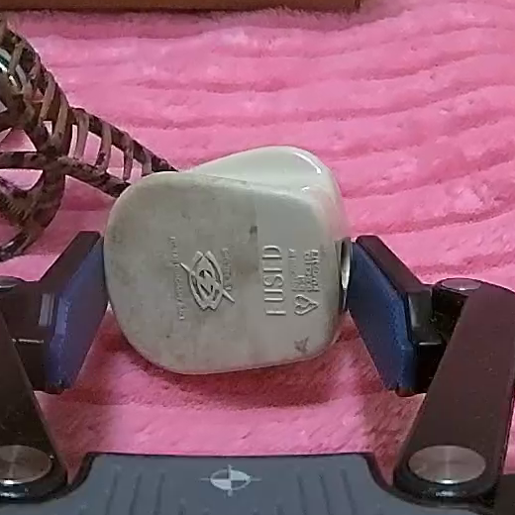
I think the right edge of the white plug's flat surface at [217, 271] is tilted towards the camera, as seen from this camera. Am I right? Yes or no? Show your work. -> Normal (right, down, forward): [-0.21, 0.29, -0.93]
Result: yes
